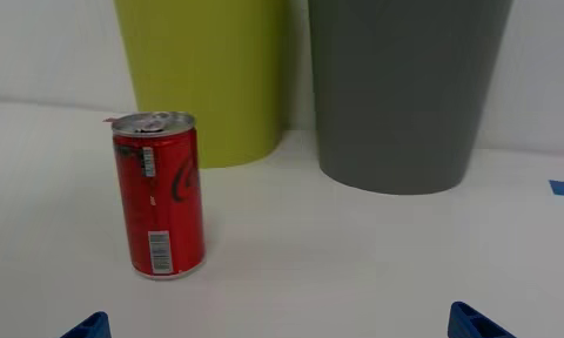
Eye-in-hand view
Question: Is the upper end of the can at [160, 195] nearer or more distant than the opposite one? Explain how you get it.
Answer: Ends: upper [152, 112]; lower [168, 278]
Axis, lower to upper (right, down, forward): [0.02, -0.93, -0.38]
Result: nearer

